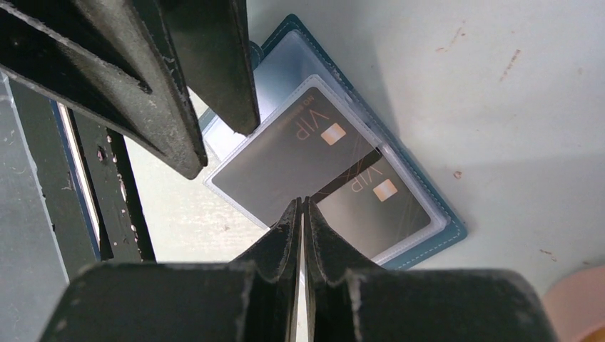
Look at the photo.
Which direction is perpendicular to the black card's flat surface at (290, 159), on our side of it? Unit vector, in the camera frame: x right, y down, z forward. [-0.27, 0.24, -0.93]
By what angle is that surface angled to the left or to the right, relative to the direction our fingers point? 19° to the left
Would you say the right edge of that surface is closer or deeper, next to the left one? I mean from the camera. closer
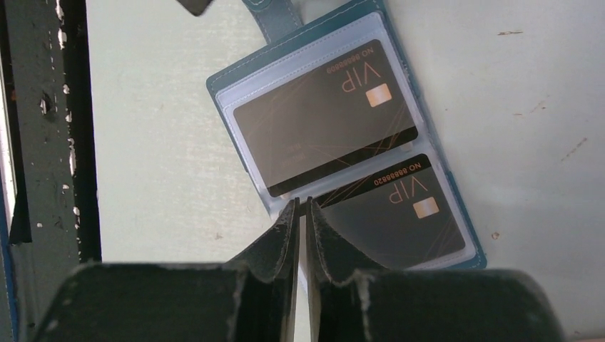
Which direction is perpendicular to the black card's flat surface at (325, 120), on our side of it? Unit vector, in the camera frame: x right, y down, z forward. [-0.18, 0.15, -0.97]
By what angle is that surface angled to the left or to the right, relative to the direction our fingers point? 13° to the left
